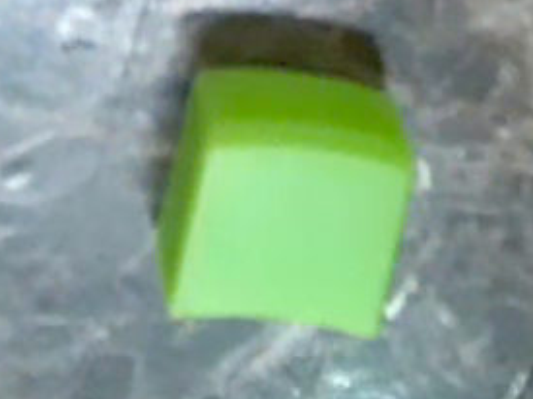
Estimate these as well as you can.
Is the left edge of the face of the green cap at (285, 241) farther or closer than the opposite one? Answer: closer
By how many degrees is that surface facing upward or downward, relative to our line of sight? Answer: 43 degrees down
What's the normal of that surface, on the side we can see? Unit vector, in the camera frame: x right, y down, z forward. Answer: x=0.17, y=0.66, z=-0.74
